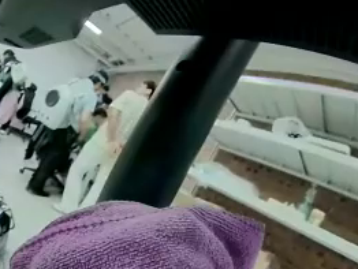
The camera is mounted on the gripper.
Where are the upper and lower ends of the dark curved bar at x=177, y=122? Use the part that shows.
x=238, y=29 and x=125, y=213

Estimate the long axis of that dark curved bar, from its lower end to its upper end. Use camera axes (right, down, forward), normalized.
[0.51, -0.85, 0.16]

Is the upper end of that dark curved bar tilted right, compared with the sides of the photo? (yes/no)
Yes

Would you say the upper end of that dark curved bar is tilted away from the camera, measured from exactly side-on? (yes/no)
Yes

